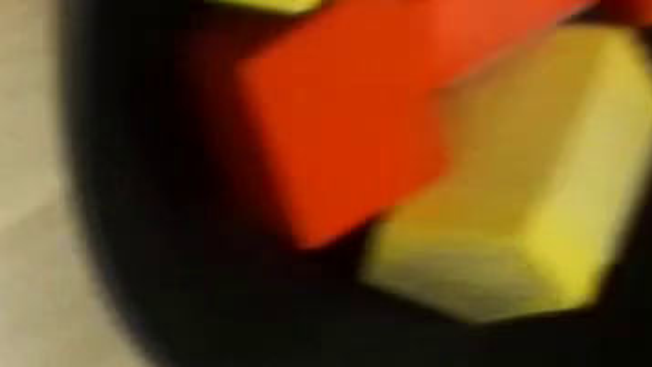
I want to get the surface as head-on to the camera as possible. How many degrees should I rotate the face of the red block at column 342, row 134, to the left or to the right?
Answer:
turn it 27° left
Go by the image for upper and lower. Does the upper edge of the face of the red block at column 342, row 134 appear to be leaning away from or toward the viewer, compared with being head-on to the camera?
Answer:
toward
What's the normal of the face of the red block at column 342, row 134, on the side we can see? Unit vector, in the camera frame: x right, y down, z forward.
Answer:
x=0.42, y=0.33, z=-0.85
